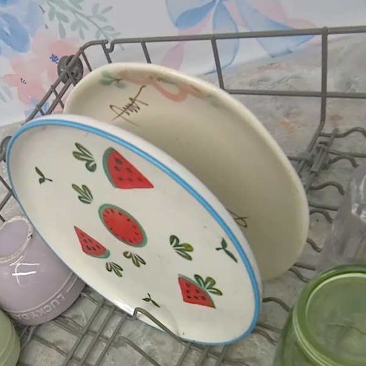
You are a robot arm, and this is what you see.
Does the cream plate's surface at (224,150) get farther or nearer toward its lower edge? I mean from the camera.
farther

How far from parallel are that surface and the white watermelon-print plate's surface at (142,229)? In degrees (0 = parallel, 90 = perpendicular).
6 deg

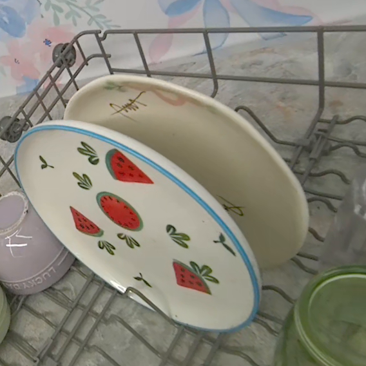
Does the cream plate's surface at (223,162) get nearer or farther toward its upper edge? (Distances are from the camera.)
nearer

